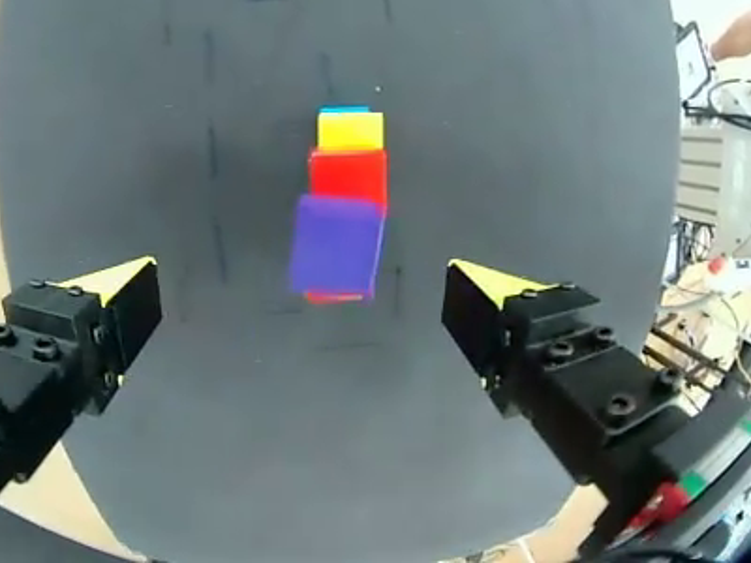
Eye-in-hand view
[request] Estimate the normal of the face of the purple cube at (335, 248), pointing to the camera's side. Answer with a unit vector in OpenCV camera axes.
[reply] x=0.13, y=0.35, z=-0.93
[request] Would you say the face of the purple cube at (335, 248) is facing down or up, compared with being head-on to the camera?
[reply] down
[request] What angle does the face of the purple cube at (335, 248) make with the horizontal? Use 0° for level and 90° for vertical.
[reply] 4°
